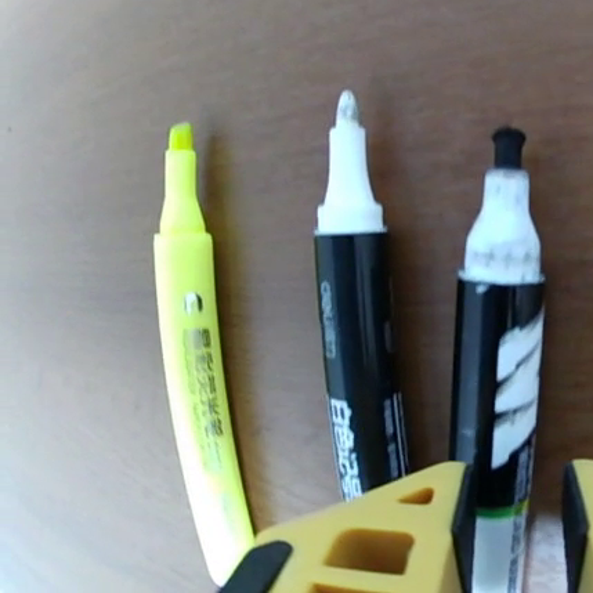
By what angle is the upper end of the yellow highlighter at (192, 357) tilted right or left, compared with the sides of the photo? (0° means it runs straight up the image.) Left by 7°
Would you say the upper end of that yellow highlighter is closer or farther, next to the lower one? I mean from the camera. Closer
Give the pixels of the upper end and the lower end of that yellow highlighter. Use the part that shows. (184, 123) and (239, 582)
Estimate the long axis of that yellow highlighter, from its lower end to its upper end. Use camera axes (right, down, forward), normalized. x=-0.04, y=-0.99, z=-0.12
